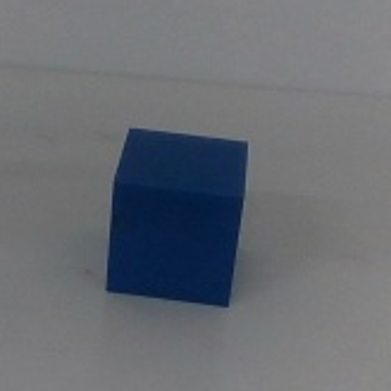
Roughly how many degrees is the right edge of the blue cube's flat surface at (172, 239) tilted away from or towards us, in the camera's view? Towards us by 5 degrees
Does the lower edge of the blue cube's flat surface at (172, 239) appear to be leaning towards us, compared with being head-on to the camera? No
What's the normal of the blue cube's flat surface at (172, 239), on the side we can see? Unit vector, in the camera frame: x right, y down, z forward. (-0.05, 0.48, -0.88)
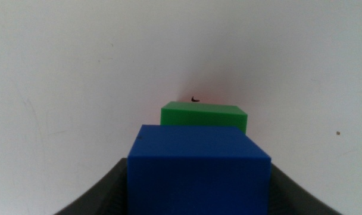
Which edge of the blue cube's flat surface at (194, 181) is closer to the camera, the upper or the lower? The upper edge
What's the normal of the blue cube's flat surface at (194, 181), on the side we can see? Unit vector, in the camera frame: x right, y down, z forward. (0.04, 0.12, -0.99)
